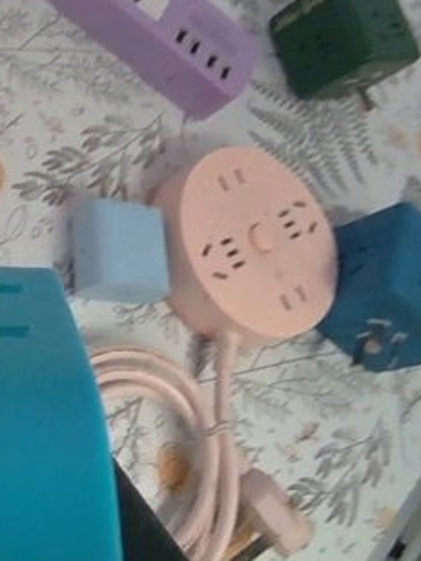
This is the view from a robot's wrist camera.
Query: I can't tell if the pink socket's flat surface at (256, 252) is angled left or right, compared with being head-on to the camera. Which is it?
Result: right
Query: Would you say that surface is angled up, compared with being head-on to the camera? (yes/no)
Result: yes
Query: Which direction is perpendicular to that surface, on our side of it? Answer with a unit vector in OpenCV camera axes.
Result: (0.62, -0.25, -0.74)
